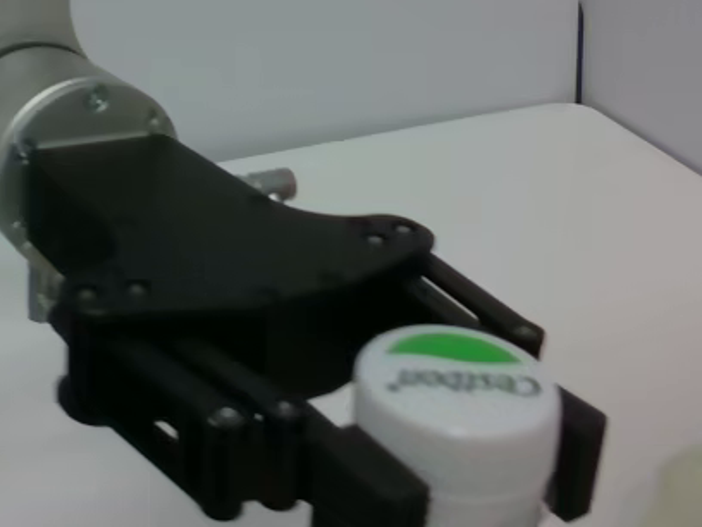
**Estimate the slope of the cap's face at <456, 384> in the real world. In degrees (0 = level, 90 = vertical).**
6 deg

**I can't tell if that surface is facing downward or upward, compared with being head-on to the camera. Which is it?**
Up

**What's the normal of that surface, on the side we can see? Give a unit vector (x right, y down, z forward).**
(0.05, -0.88, -0.46)

